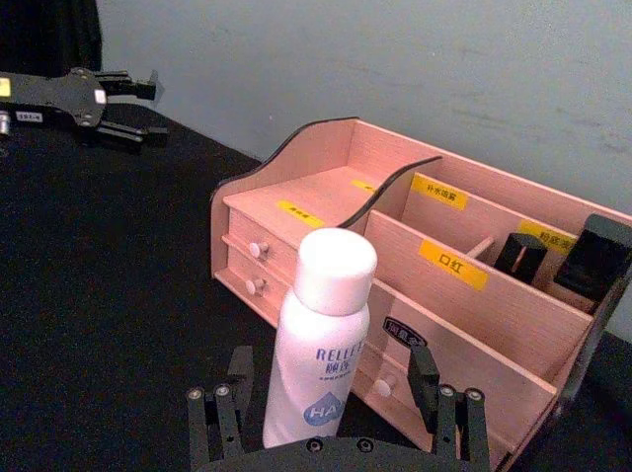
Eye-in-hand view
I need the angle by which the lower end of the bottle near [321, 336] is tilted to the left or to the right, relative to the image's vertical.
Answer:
left by 14°
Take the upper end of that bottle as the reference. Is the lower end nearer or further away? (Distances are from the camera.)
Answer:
further away
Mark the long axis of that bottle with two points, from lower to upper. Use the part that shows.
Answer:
[291, 455] and [348, 230]
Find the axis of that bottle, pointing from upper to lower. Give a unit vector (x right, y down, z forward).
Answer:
(-0.19, 0.88, 0.43)
